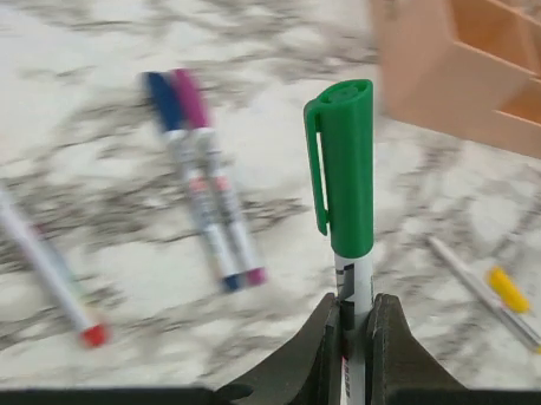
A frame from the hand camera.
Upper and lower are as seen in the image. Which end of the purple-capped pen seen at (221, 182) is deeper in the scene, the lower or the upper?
Upper
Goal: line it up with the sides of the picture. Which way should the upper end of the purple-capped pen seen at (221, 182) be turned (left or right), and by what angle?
Turn it right by 20°
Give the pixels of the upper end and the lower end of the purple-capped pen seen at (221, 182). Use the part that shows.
(179, 69) and (259, 284)
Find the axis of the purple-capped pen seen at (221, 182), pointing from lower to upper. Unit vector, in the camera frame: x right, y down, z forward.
x=-0.33, y=-0.88, z=0.34
